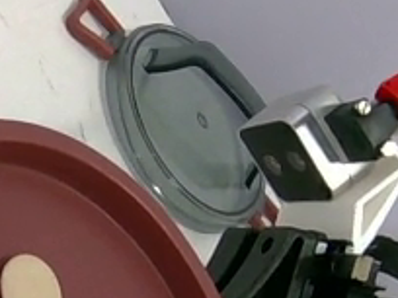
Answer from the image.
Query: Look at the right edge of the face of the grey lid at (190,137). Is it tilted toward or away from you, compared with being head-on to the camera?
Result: Away from me
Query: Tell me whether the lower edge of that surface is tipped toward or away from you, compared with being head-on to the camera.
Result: Toward me
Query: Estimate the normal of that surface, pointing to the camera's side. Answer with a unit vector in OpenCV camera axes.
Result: (0.75, -0.39, -0.53)
